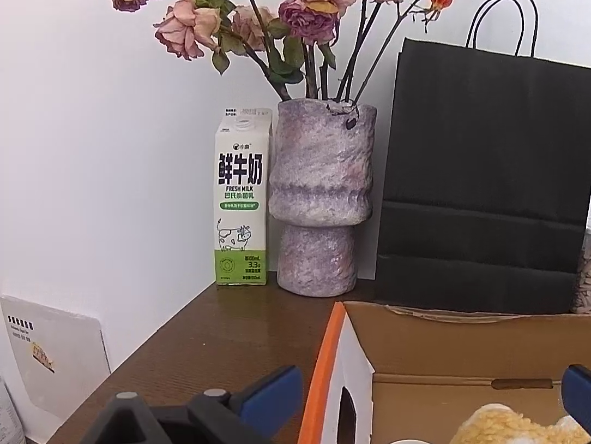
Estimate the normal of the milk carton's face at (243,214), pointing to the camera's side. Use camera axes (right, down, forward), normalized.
x=-0.01, y=0.18, z=-0.98
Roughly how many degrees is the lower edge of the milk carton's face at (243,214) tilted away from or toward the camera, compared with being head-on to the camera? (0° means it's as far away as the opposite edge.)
away from the camera by 9 degrees
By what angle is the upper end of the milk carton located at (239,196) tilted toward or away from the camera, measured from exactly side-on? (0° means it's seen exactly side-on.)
toward the camera by 7 degrees
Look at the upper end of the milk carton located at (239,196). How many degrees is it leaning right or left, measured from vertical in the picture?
right by 1 degree
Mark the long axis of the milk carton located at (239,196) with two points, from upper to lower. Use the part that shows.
(244,108) and (241,284)
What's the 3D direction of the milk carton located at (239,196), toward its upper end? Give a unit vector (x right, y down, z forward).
x=0.01, y=-0.99, z=-0.17
